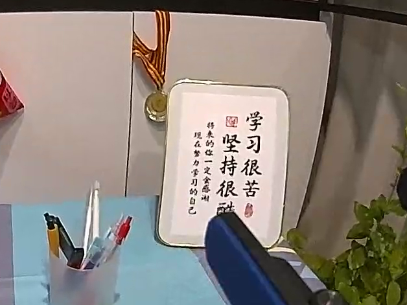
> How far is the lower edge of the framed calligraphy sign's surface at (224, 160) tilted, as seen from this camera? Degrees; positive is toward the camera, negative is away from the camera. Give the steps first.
Normal (right, down, forward): x=0.15, y=-0.04, z=-0.99
Result: 1
